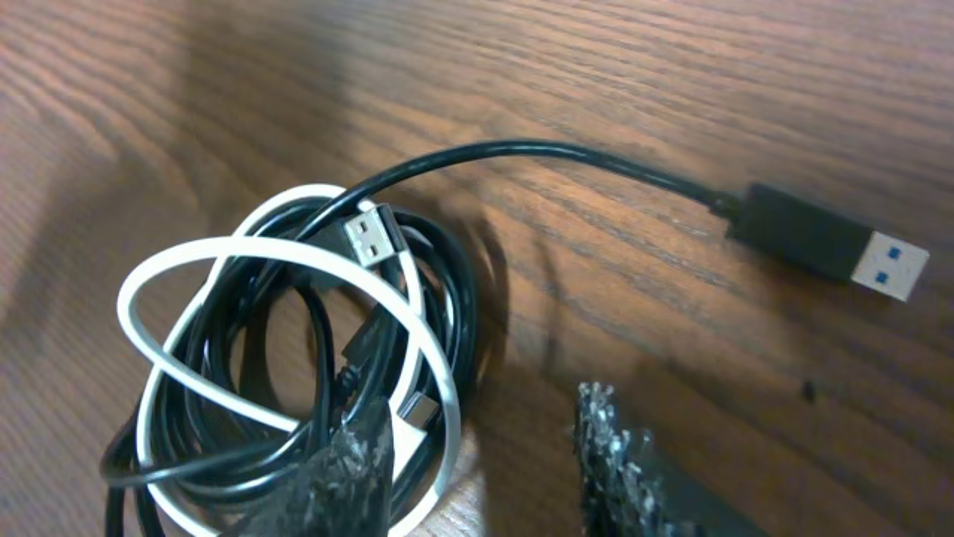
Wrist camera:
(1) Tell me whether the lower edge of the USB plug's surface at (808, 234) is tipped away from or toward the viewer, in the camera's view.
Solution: Toward the viewer
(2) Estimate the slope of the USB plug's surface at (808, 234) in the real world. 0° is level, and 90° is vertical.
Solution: 6°
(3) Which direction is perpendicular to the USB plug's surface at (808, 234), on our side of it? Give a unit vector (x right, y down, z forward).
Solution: [-0.33, -0.31, -0.89]
